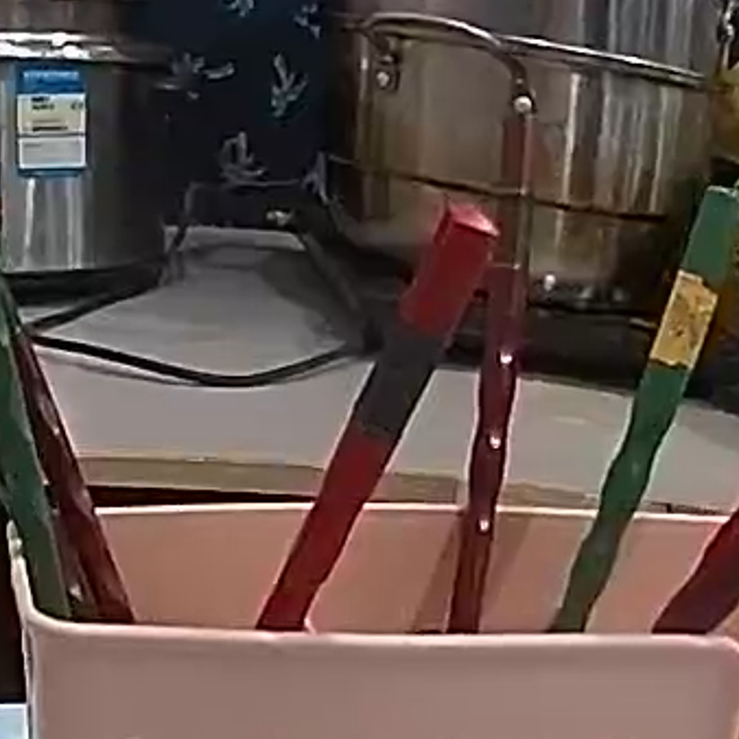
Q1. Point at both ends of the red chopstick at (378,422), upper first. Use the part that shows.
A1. (478,209) and (274,636)

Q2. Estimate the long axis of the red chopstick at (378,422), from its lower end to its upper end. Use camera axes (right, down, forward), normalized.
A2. x=0.38, y=-0.80, z=-0.47

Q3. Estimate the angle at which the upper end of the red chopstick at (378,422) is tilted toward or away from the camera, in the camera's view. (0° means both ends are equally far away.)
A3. 31 degrees toward the camera

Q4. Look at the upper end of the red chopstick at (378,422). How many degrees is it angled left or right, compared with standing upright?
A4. 18 degrees right

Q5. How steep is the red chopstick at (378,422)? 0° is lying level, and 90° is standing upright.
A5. 67 degrees

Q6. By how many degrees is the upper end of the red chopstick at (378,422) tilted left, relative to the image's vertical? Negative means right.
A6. -26

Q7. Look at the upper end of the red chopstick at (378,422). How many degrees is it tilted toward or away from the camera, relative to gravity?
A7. 15 degrees toward the camera

